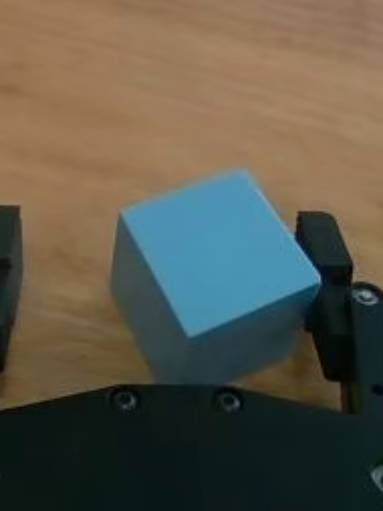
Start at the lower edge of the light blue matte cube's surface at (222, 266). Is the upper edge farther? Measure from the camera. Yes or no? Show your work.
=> Normal (right, down, forward): [0.13, -0.53, -0.84]
Result: Yes.
